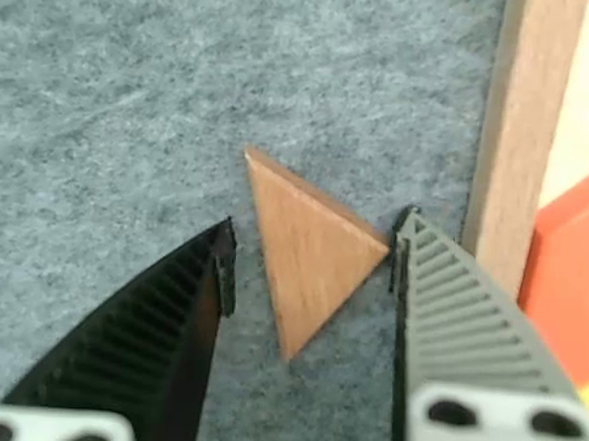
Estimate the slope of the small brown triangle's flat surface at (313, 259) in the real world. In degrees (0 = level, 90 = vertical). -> 6 degrees.
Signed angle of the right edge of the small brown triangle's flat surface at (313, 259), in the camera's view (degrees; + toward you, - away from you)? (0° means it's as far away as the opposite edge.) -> 4
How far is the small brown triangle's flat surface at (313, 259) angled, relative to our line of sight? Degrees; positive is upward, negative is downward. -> -32
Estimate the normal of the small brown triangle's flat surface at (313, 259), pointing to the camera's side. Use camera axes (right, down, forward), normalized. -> [-0.09, 0.48, -0.87]
